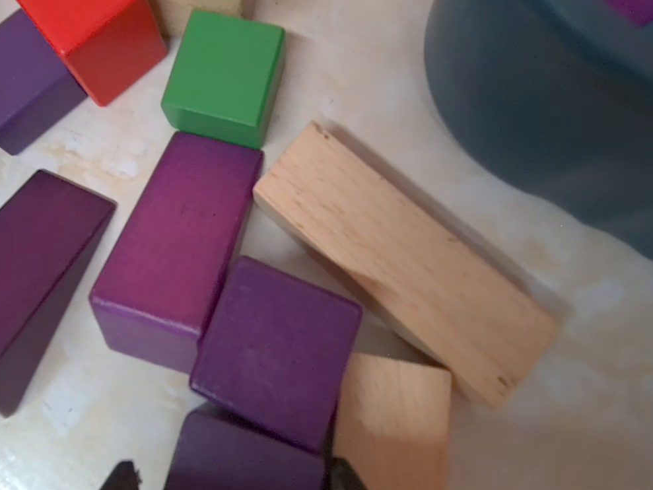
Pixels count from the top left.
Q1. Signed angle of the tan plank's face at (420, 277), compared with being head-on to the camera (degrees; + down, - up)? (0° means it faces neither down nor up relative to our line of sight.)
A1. -9

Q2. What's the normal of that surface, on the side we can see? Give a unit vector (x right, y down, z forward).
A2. [0.09, -0.21, -0.97]

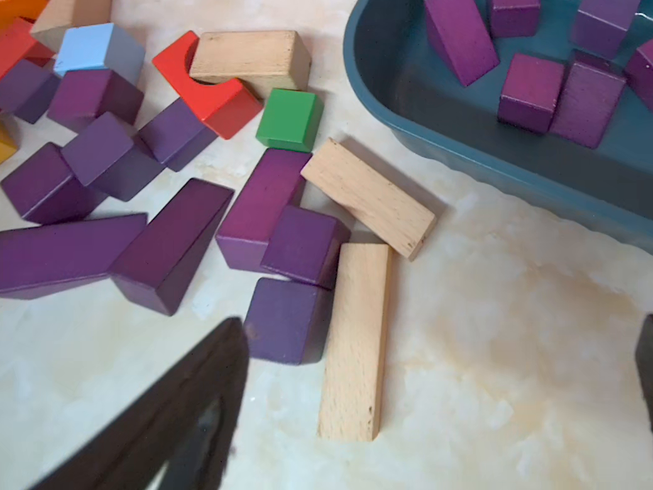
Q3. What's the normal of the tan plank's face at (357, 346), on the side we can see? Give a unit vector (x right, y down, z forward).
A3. [-0.29, -0.18, -0.94]

